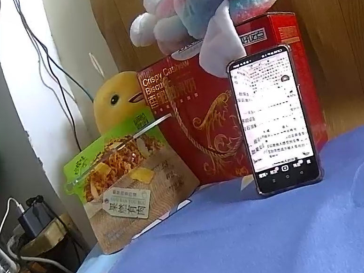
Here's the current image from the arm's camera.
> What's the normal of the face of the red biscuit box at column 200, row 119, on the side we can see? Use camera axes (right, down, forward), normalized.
[-0.52, 0.33, -0.79]
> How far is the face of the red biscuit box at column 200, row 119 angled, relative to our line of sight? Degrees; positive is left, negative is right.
31
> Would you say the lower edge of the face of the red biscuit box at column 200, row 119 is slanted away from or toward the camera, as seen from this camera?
Away from the camera.
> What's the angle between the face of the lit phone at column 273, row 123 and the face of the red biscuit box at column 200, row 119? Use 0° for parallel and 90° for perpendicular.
23 degrees.
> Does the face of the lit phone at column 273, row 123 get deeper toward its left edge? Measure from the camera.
Yep.
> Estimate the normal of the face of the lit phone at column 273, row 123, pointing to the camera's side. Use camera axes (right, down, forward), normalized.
[-0.48, -0.05, -0.88]
